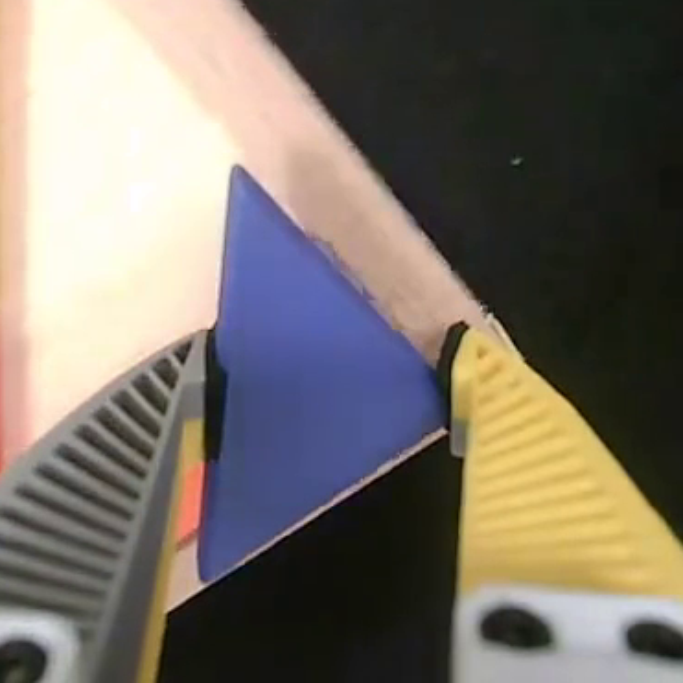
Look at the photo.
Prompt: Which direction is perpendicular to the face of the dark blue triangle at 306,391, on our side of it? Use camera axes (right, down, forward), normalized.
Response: (0.11, 0.49, -0.86)

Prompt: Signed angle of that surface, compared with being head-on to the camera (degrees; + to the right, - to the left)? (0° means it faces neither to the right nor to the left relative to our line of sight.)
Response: 5

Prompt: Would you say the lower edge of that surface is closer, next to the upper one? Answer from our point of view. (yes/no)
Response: no

